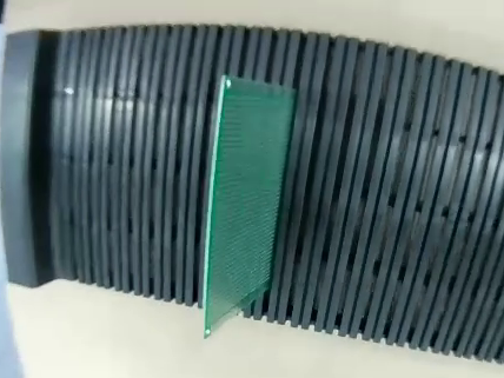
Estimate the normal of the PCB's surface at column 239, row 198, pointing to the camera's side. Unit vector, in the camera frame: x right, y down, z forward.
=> (0.88, 0.19, -0.43)
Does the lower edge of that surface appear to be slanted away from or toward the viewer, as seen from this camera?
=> away
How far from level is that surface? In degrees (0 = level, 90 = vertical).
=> 76 degrees
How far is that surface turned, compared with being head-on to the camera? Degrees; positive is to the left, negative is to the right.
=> -63
